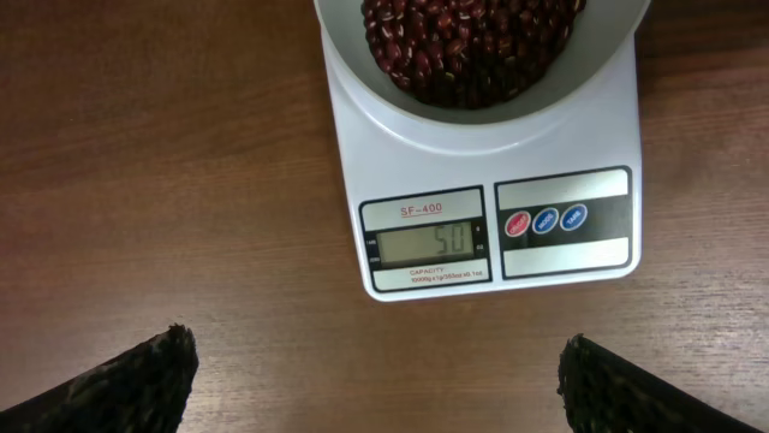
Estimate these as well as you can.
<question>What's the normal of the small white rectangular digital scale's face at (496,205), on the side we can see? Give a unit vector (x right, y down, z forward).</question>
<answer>x=-0.11, y=0.25, z=-0.96</answer>
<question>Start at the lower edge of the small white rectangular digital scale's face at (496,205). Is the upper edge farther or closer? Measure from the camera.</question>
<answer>closer</answer>
